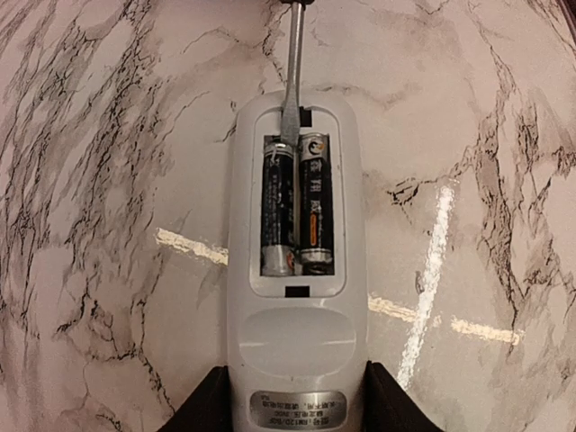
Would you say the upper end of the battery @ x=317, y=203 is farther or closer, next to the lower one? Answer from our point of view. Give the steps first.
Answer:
Ends: upper x=317, y=133; lower x=316, y=274
Axis, lower to upper (right, down, forward): (0.03, -0.96, 0.26)
Result: Farther
